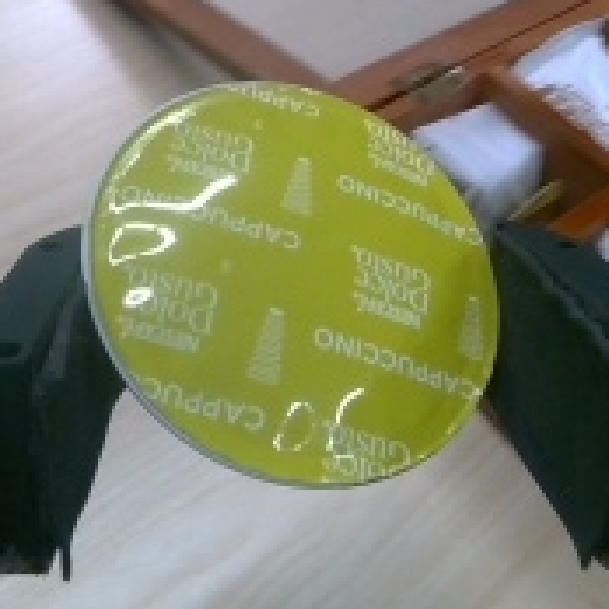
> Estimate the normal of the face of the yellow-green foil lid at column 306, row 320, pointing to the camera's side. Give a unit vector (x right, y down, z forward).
[0.39, -0.31, -0.87]
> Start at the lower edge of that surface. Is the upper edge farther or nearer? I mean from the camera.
Farther.
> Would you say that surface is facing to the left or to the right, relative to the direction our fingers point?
Right.
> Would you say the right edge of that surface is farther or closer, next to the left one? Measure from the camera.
Farther.
